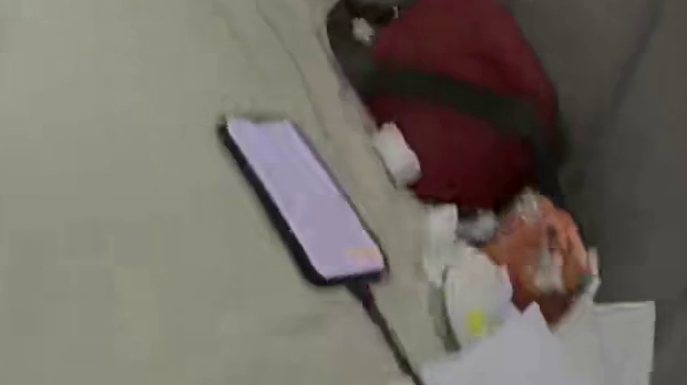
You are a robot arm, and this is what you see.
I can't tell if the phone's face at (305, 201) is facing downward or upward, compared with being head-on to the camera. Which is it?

Up.

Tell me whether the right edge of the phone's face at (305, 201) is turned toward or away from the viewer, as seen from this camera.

Away.

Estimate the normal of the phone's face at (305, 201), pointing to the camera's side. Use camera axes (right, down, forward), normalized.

x=0.48, y=-0.73, z=-0.48

